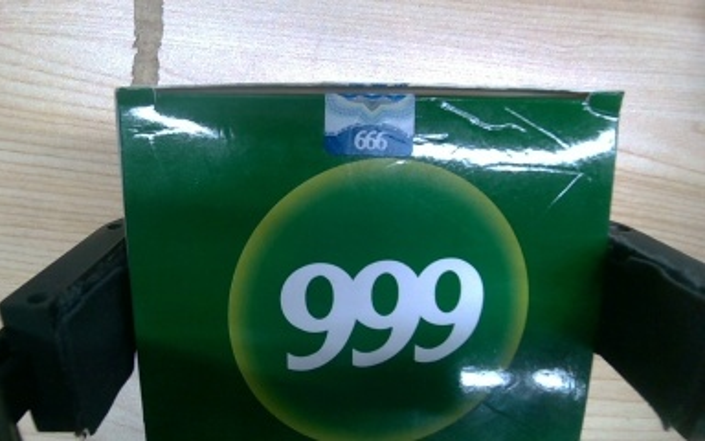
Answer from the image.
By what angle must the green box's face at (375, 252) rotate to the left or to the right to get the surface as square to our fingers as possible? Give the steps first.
Normal (right, down, forward): (0.14, 0.17, -0.98)
Fingers: (-0.09, -0.30, 0.95)
Result: Turn it left by 3°
